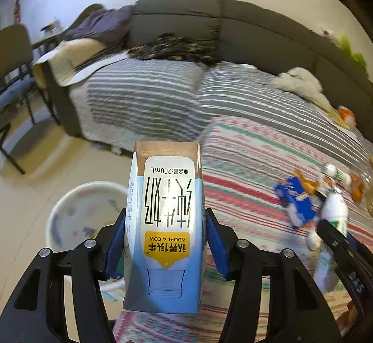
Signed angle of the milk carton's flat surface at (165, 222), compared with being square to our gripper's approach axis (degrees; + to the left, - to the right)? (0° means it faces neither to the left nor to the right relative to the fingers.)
-2
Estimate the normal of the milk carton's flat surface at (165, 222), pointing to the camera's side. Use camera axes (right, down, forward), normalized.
x=0.14, y=-0.44, z=-0.89
